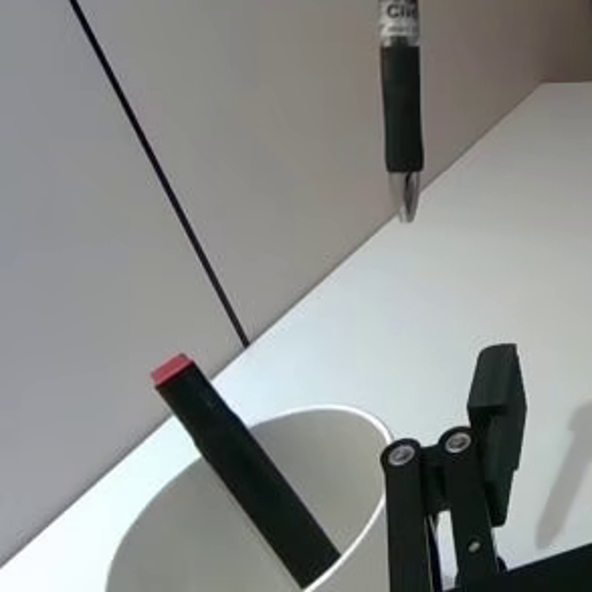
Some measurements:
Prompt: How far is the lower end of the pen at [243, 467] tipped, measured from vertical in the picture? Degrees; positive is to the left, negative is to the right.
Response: -37

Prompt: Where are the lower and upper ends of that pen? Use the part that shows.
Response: [322, 573] and [165, 363]

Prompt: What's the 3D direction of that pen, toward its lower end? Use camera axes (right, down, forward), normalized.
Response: [0.58, 0.81, -0.01]

